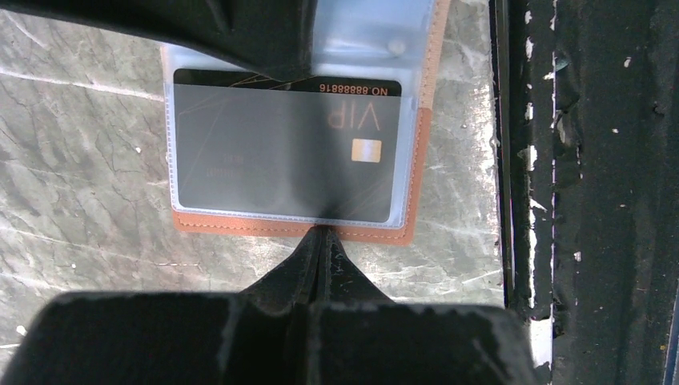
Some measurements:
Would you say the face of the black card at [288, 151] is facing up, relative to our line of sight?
No.
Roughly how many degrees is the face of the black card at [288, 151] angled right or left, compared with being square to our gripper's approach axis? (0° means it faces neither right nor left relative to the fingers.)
4 deg left.
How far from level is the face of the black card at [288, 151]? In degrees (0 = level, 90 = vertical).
1 deg.
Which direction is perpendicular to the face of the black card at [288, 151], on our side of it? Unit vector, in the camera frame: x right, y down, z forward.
(-0.06, 0.33, -0.94)
